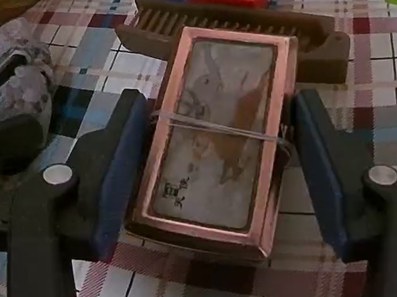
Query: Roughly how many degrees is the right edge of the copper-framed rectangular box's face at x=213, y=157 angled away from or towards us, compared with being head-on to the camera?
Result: Towards by 9 degrees.
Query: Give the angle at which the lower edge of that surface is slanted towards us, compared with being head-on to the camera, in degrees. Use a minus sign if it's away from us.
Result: 17
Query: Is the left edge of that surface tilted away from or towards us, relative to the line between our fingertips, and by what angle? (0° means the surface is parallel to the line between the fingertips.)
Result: Away by 8 degrees.
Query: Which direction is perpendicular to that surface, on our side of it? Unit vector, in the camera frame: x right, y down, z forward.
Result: x=-0.18, y=-0.31, z=-0.93
